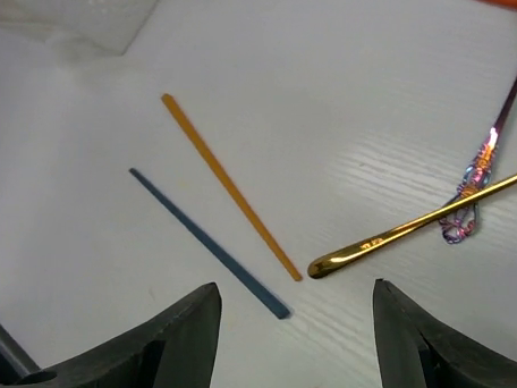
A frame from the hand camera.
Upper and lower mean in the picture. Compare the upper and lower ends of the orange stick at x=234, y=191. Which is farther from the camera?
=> upper
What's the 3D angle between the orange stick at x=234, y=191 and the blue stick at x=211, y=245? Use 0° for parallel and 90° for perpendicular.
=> 13 deg
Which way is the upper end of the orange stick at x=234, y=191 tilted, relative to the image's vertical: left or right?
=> left
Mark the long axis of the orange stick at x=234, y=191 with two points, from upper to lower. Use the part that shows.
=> x=163, y=94 and x=299, y=281
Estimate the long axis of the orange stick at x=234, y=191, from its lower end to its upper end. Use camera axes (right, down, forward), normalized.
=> x=-0.51, y=-0.68, z=0.52
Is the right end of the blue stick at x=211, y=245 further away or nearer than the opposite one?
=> nearer
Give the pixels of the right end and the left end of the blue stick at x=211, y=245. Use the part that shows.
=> x=287, y=318 and x=131, y=169
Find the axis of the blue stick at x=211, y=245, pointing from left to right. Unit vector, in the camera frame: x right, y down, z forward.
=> x=0.63, y=0.50, z=-0.59
